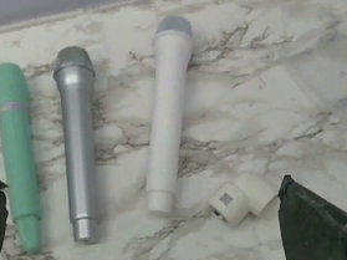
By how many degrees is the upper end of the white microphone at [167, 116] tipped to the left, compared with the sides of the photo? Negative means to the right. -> -4
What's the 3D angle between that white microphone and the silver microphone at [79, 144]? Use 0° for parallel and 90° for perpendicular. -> 13 deg
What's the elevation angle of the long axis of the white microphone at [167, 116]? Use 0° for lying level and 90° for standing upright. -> 5 deg
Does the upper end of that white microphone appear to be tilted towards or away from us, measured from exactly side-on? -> Away
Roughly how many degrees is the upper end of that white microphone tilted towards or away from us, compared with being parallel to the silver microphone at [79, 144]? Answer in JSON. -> {"direction": "towards", "degrees": 4}
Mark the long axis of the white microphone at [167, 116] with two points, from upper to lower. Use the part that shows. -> [174, 16] and [160, 214]
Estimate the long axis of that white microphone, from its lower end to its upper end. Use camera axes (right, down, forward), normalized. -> x=0.06, y=-0.93, z=0.37
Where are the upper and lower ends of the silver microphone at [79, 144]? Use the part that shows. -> [72, 46] and [86, 243]
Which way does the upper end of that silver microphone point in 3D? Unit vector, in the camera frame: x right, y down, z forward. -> x=-0.15, y=-0.89, z=0.43
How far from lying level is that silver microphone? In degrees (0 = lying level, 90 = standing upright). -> 3 deg
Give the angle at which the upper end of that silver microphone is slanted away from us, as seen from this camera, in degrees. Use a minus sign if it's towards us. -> 26
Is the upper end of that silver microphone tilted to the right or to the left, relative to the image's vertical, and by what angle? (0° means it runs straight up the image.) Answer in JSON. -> {"direction": "left", "degrees": 4}
